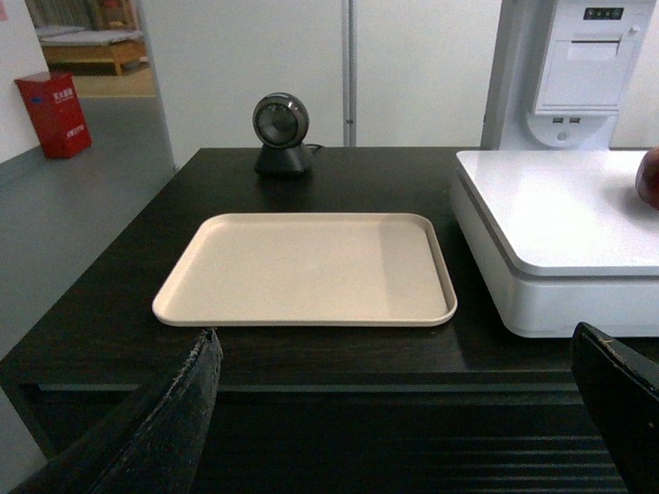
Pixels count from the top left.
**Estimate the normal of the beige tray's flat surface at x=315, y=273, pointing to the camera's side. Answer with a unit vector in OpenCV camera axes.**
(-0.05, -0.85, -0.53)

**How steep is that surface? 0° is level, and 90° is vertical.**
0°

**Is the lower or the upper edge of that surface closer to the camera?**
the lower edge

